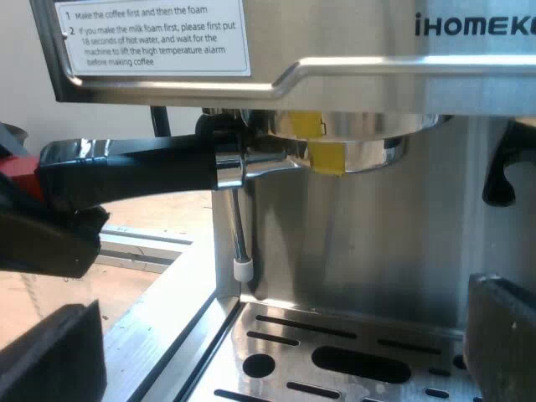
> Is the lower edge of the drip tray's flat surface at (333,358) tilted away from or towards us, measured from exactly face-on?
Towards
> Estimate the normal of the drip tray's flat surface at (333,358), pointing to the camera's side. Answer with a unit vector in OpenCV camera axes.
[-0.08, -0.89, -0.44]
